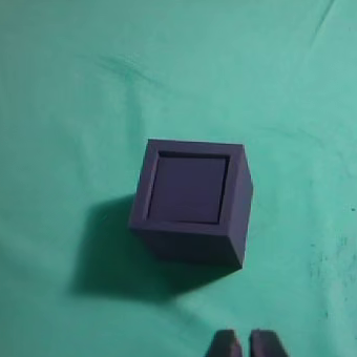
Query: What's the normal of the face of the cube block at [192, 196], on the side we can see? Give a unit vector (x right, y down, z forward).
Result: (-0.27, -0.47, -0.84)
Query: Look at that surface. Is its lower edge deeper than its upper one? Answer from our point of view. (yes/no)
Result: No.
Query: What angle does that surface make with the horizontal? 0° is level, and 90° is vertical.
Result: 2°.
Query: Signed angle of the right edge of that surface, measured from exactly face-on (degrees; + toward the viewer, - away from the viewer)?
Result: 16
